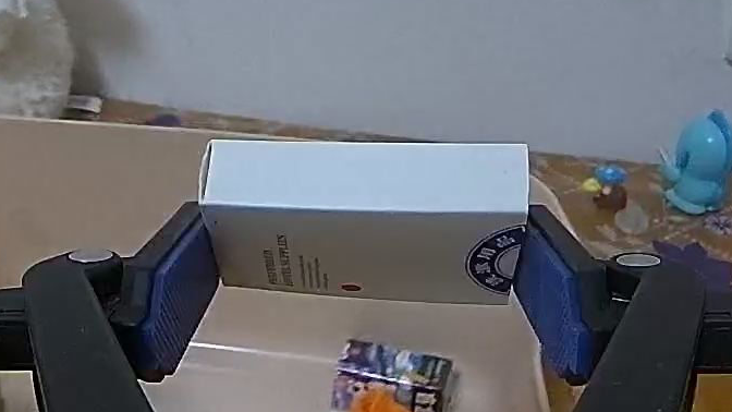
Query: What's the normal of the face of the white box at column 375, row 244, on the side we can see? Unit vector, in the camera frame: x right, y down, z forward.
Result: x=-0.09, y=0.69, z=-0.71
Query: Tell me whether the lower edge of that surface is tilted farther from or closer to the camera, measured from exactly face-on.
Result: farther
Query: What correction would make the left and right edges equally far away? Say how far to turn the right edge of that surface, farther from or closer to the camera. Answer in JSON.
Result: {"turn": "farther", "degrees": 7}
